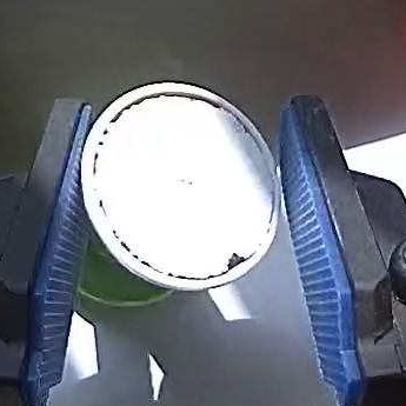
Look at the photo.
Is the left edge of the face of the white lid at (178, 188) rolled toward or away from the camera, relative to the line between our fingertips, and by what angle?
17° toward

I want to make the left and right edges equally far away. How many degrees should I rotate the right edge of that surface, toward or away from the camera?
Turn it 18° toward the camera

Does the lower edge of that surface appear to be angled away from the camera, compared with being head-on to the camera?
No

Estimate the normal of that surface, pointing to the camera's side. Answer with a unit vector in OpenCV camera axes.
[0.33, -0.25, -0.91]

